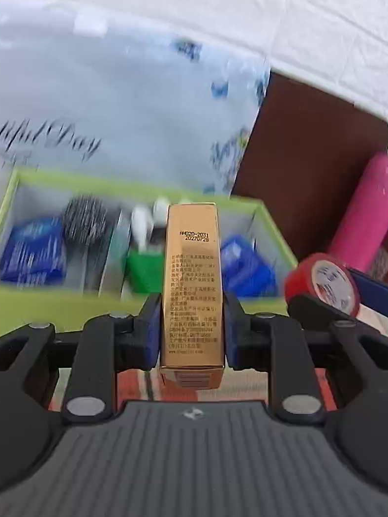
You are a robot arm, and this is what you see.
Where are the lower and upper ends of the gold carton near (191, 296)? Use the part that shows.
(189, 388) and (194, 203)
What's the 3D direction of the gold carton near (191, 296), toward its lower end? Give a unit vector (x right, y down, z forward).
[-0.02, 0.82, -0.58]
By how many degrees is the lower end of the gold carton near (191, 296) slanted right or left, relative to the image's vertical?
2° left.
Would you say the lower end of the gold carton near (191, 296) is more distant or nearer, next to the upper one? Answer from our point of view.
Nearer.
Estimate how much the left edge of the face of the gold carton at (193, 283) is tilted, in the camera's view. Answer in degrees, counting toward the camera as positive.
-4
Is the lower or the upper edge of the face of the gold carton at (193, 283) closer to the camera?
The lower edge.
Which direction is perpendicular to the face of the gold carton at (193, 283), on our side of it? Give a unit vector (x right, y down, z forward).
[-0.06, -0.59, -0.81]
